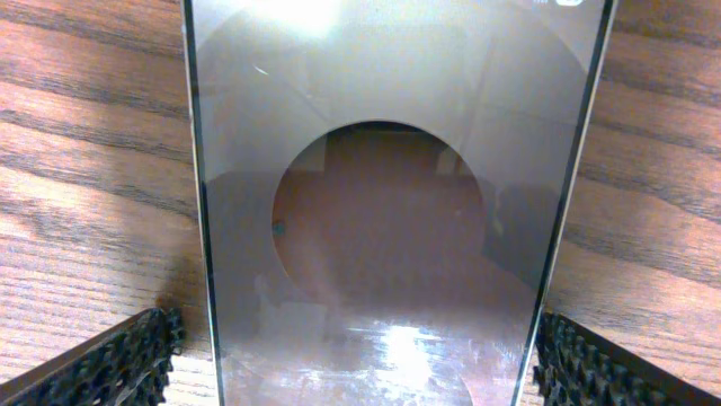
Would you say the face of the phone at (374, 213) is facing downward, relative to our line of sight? yes
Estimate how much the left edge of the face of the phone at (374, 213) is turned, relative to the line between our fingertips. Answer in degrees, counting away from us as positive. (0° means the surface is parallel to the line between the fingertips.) 0
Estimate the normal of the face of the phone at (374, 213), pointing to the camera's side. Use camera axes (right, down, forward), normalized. (-0.01, 0.30, -0.95)
